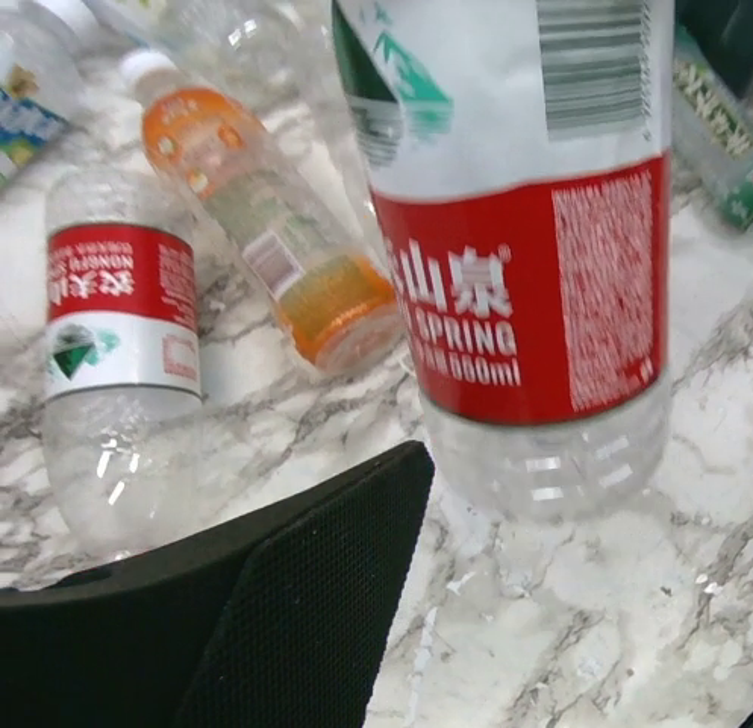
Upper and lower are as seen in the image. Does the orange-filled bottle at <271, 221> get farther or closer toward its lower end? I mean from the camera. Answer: closer
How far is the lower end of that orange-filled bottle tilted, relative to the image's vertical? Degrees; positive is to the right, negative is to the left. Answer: 39
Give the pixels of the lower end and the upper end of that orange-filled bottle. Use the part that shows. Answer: <380, 355> and <133, 52>
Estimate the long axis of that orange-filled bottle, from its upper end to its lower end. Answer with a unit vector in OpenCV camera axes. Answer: [0.58, 0.76, -0.31]
